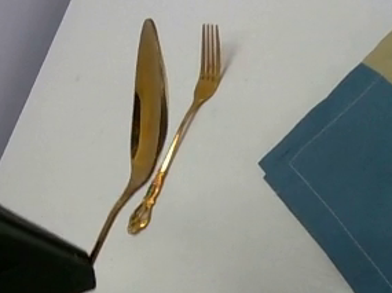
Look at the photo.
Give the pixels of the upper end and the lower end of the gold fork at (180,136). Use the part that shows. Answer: (230,32) and (132,234)
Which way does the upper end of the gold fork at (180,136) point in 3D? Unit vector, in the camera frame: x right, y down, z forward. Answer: (0.44, -0.89, 0.15)
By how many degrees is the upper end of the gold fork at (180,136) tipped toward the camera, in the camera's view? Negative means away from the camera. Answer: -9
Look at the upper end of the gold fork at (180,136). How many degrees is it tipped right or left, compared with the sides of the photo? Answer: 26 degrees right
